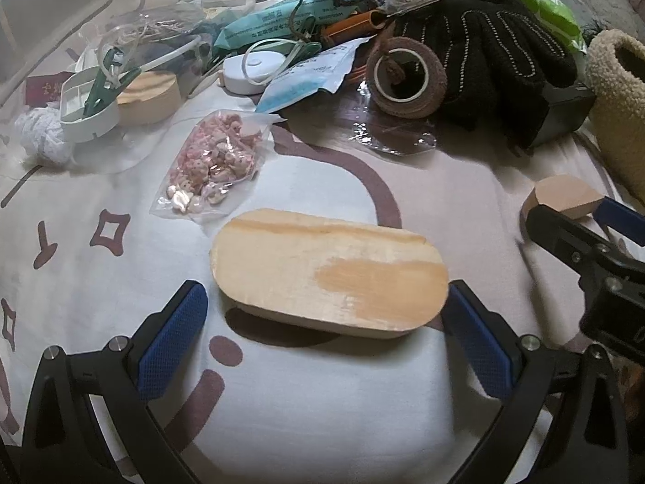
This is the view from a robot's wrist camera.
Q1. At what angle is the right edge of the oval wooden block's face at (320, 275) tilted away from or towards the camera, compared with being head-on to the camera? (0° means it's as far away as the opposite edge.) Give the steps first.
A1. Normal (right, down, forward): [-0.05, -0.40, -0.92]
Result: 3° towards.

